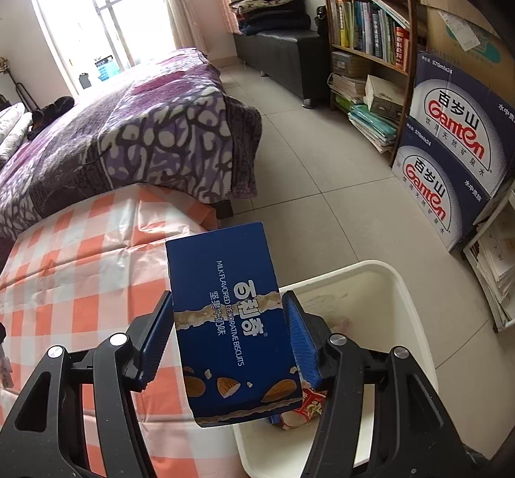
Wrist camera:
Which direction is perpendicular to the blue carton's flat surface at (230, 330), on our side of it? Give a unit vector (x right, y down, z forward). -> x=0.06, y=-0.46, z=-0.89
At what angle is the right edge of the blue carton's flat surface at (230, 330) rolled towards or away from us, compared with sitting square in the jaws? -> towards by 3°
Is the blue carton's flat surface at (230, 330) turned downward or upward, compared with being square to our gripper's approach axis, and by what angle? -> up by 42°
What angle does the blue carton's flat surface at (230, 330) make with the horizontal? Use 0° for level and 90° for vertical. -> 11°
